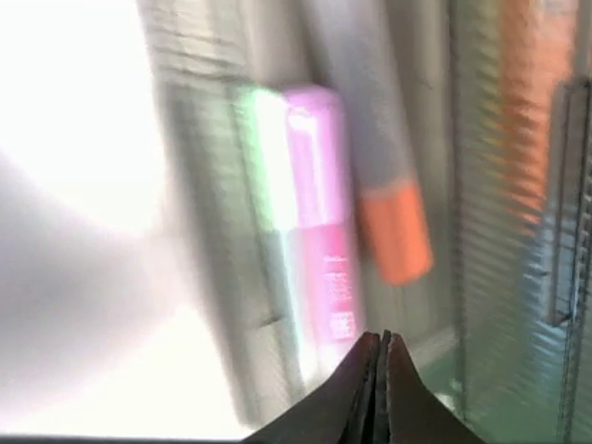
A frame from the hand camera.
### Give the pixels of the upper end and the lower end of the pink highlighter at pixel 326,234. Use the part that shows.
312,86 and 341,376

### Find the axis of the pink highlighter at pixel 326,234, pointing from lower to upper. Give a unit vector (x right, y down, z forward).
x=-0.11, y=-0.92, z=-0.38

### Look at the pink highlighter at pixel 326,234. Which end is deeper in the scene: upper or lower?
The lower end

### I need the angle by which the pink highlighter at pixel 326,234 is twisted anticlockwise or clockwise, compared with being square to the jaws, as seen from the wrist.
Anticlockwise by 2°

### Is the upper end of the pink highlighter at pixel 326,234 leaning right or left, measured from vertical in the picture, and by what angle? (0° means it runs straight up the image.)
Left by 6°

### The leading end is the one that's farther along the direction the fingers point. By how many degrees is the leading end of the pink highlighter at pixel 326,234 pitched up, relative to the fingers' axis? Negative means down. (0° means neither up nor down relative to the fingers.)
69

